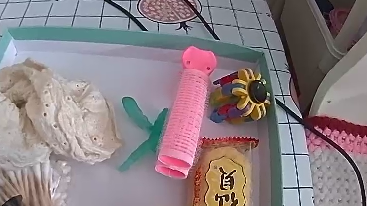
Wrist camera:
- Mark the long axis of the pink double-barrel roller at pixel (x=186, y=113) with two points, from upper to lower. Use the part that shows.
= (x=201, y=48) and (x=169, y=176)
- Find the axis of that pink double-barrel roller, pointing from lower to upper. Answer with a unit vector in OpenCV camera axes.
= (0.19, -0.70, 0.69)
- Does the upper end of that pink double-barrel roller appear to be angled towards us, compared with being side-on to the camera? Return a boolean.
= False
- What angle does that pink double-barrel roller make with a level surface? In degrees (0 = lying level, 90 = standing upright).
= 8°
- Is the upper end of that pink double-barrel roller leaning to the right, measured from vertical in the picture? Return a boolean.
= True
